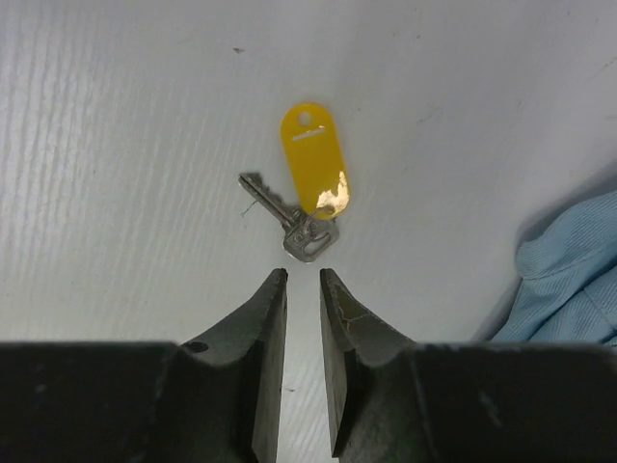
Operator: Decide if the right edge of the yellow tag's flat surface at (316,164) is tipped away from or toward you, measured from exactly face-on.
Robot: Away from me
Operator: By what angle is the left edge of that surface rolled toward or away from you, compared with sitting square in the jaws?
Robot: 9° toward me
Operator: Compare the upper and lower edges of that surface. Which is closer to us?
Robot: The upper edge
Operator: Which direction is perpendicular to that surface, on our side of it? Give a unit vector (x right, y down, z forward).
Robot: (0.16, 0.38, -0.91)
